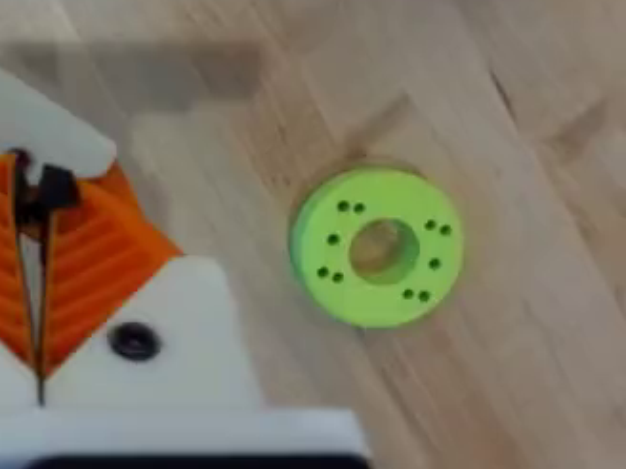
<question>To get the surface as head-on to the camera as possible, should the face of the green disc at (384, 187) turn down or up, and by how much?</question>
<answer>turn it up by 11°</answer>
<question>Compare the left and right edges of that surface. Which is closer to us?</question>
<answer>the left edge</answer>
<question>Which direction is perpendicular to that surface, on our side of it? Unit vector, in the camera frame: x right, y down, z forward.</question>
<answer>(0.34, 0.24, -0.91)</answer>
